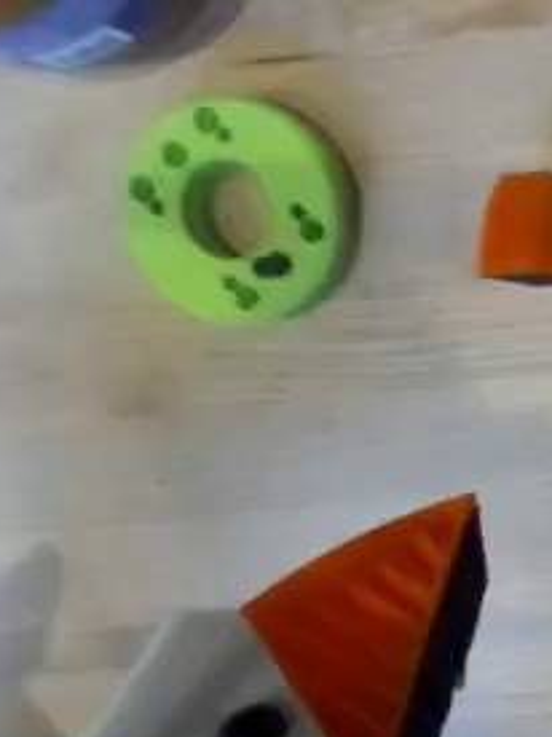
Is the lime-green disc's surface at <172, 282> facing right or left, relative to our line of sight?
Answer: Left
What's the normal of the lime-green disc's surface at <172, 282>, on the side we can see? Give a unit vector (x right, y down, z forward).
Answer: x=-0.44, y=0.06, z=-0.90
